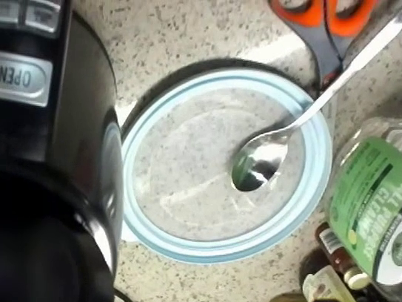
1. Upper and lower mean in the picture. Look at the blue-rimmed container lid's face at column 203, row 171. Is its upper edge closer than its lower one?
yes
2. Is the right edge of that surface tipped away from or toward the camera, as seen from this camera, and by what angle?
13 deg away
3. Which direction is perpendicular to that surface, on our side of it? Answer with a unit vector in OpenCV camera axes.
[0.19, 0.43, -0.88]
